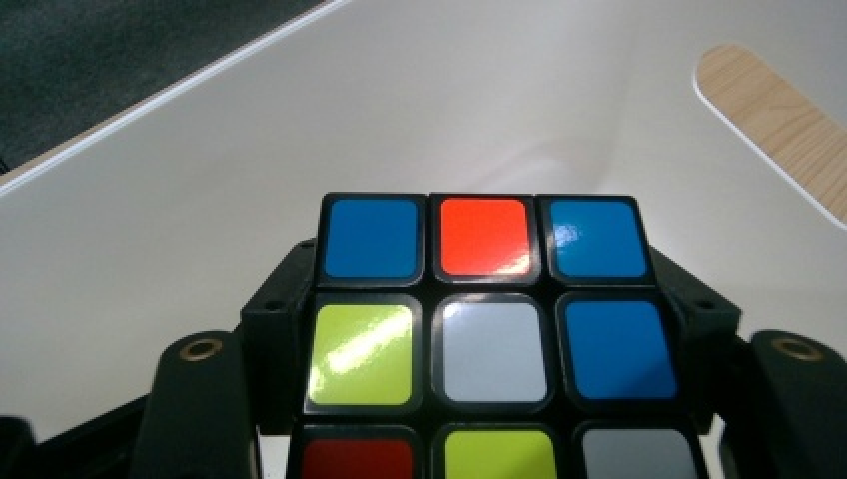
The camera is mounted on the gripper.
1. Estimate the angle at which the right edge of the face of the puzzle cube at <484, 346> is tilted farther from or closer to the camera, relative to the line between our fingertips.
0°
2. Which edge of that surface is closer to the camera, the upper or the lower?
the lower edge
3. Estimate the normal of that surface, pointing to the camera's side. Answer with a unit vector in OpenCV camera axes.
x=0.01, y=-0.48, z=-0.88
